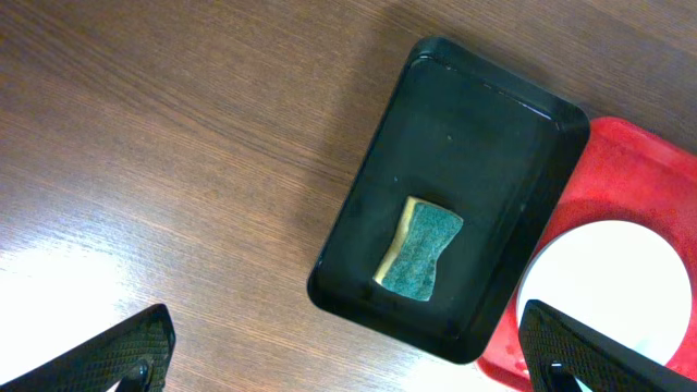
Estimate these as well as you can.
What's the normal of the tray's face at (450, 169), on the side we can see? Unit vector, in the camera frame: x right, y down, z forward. x=0.06, y=0.08, z=-0.99
